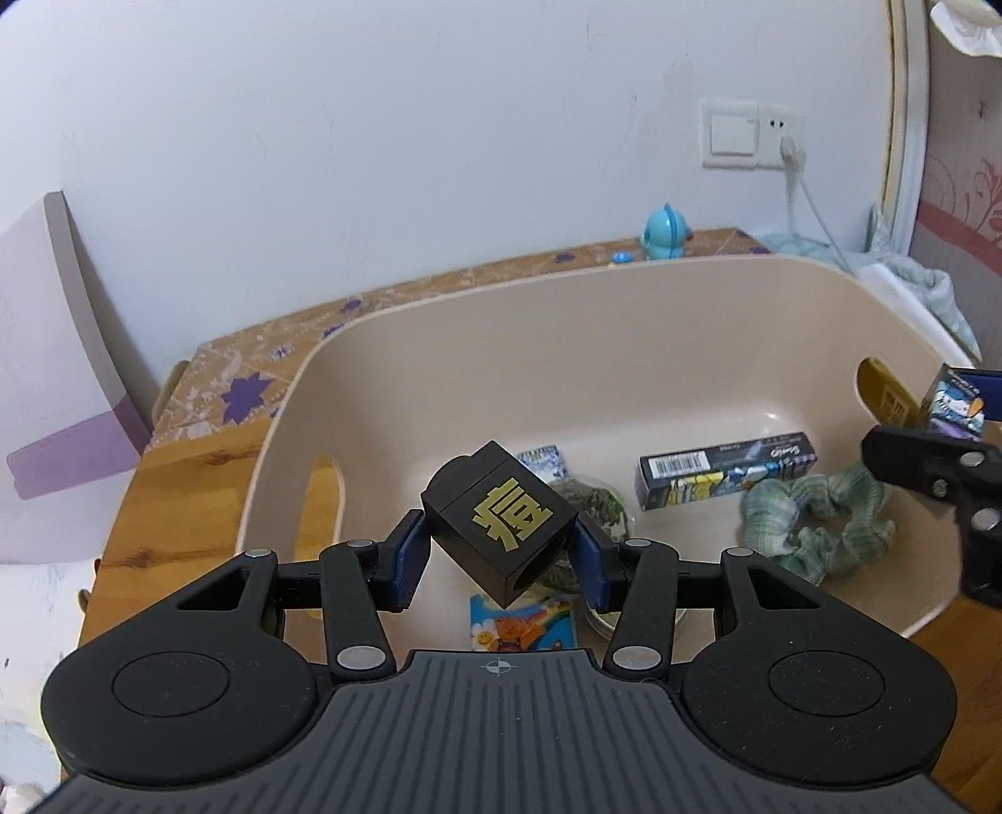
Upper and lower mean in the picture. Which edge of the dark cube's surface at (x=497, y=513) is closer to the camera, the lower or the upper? Lower.
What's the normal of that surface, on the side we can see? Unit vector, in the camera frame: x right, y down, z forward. x=0.00, y=-0.62, z=-0.79
